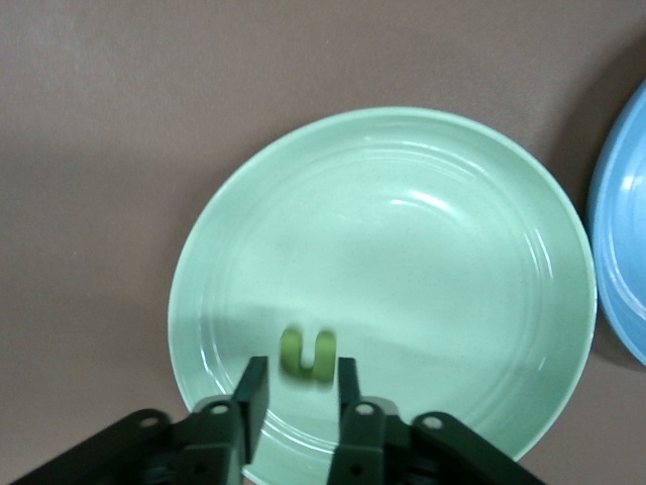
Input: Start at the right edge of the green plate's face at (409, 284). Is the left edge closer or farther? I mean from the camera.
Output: Closer
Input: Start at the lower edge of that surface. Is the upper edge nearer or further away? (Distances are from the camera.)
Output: Nearer
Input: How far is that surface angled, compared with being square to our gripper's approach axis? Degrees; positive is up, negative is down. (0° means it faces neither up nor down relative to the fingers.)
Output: -8
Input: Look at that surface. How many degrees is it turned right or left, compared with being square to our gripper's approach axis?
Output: 5° right
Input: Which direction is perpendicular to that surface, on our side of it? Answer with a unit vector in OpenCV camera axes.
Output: x=0.07, y=0.21, z=-0.97
